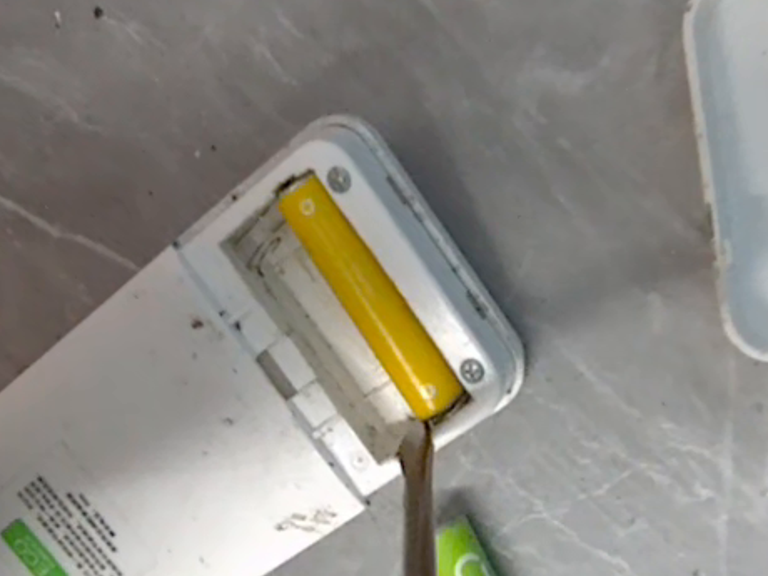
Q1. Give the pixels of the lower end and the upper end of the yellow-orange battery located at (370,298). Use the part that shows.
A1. (446,411) and (291,183)

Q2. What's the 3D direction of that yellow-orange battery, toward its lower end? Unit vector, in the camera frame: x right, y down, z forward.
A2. x=0.58, y=0.81, z=0.03

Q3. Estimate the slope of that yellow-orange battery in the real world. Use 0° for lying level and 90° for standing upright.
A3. 13°.

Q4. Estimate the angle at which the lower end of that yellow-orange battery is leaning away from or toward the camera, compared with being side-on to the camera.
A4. Away by 2°.

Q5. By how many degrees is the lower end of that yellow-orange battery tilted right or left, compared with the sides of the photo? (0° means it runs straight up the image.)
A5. Right by 34°.

